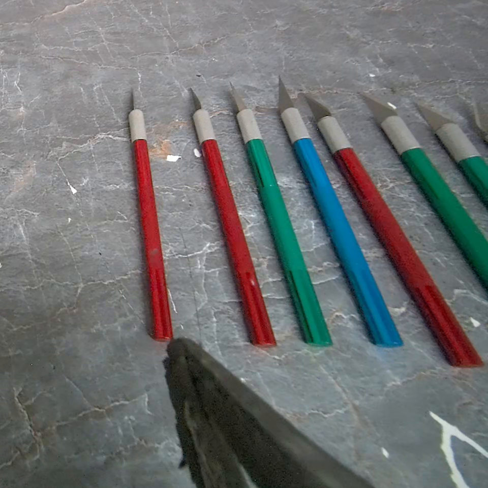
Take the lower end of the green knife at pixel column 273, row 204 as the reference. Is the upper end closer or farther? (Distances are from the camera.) farther
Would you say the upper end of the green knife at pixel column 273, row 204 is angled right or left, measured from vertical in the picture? left
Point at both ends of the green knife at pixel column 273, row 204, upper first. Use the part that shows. column 234, row 84 and column 320, row 345
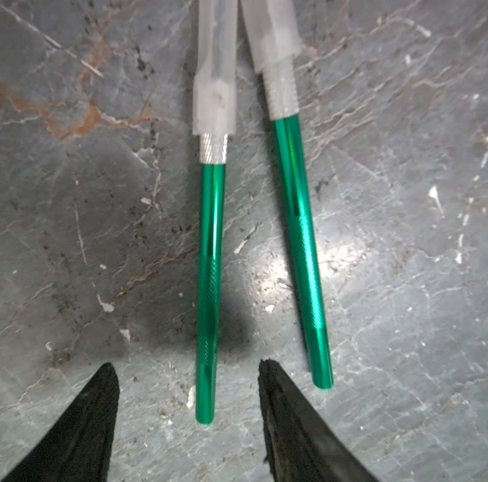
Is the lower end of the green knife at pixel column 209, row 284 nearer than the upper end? nope
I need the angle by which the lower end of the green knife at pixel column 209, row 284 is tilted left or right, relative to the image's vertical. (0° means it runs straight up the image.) 2 deg left
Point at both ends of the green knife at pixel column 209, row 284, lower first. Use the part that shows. column 204, row 424 and column 213, row 164
